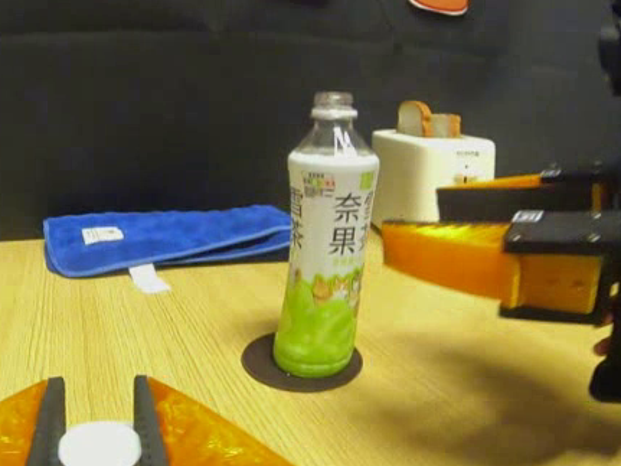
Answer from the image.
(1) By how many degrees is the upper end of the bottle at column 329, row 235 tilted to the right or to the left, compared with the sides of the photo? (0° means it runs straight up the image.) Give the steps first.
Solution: Ends: upper column 334, row 91; lower column 304, row 377
Result: 6° to the right
